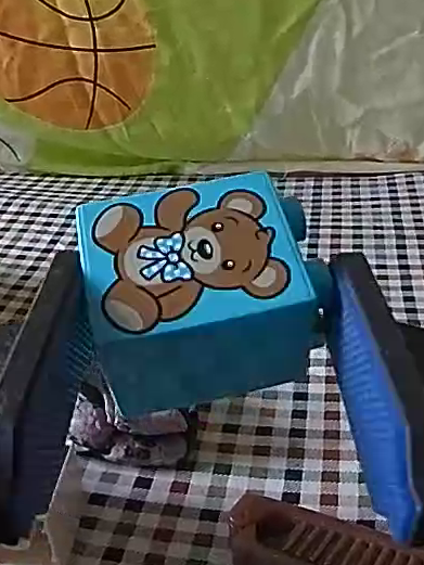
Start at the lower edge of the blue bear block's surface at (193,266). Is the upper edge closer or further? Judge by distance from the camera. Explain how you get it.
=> Normal (right, down, forward): [-0.05, -0.56, -0.83]
Result: Further
